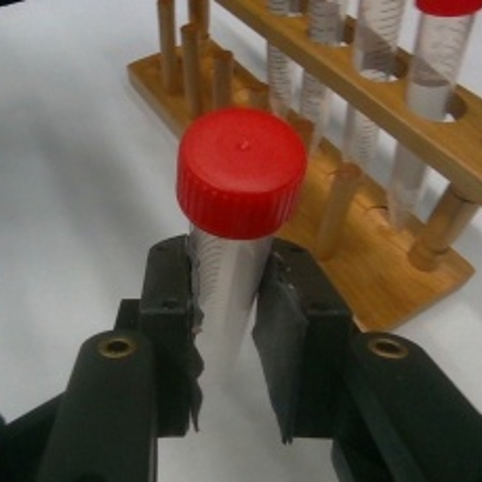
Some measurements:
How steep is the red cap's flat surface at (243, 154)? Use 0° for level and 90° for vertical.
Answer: 6°.
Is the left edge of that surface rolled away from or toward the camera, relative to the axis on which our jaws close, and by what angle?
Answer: Toward by 1°.
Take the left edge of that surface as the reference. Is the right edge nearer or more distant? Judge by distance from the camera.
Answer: More distant.
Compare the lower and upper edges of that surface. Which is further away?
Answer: Upper.
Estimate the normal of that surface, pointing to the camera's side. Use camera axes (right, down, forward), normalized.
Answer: (0.14, -0.53, -0.84)
